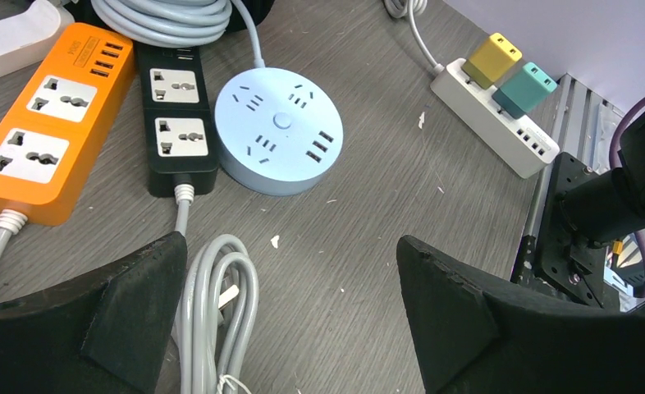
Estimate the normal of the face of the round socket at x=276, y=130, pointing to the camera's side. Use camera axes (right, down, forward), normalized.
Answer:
x=0.40, y=-0.39, z=-0.83
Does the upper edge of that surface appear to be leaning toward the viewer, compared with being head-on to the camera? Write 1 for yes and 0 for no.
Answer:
0
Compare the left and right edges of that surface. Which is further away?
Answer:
right
